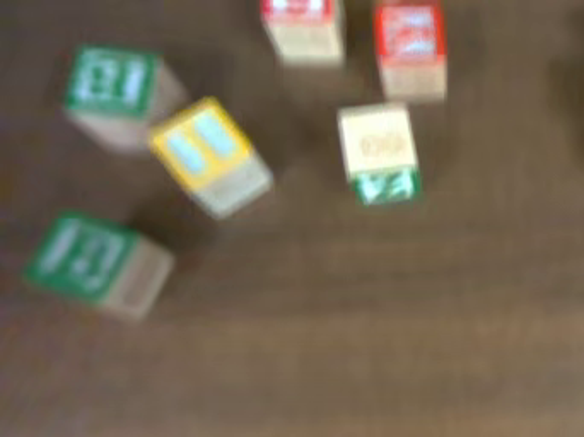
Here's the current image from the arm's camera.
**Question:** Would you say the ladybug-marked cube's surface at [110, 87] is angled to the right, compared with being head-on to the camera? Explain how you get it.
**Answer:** Normal (right, down, forward): x=-0.26, y=-0.34, z=-0.90
Result: No

